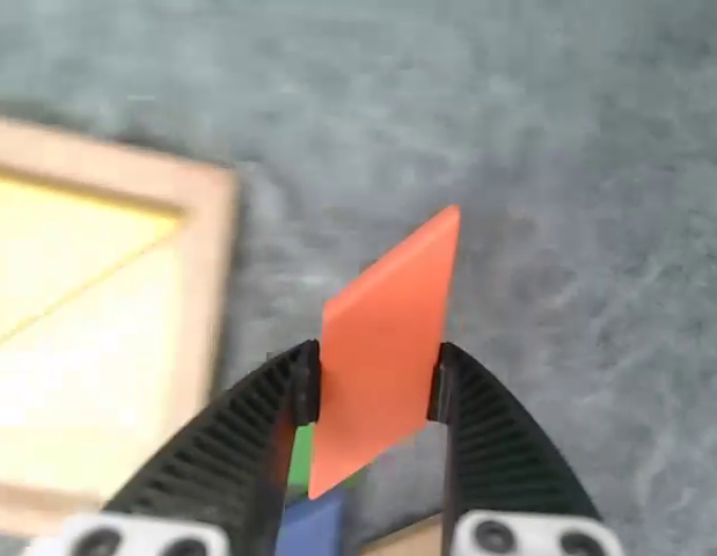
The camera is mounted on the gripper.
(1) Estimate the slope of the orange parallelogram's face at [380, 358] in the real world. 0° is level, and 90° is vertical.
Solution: 8 degrees.
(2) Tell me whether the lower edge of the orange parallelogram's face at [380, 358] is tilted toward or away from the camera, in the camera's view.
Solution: Away.
